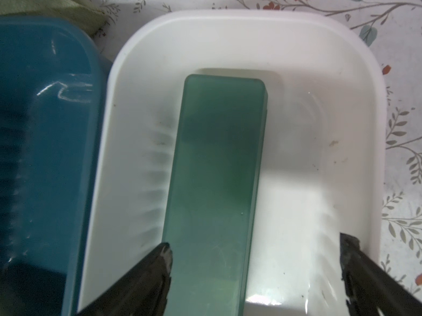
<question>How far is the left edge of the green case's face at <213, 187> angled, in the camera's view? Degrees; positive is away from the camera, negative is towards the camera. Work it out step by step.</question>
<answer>Normal (right, down, forward): (-0.29, -0.02, -0.96)
Result: 16</answer>
